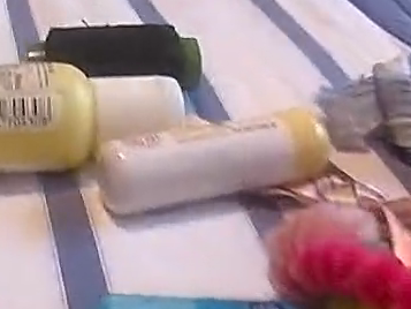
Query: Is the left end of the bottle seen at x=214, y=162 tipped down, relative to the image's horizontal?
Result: Yes
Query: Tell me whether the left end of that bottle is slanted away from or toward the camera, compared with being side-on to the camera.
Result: Toward the camera
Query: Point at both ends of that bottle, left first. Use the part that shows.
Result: x=99, y=188 and x=329, y=140
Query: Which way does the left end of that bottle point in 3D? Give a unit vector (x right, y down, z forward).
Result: [-0.90, 0.19, -0.39]
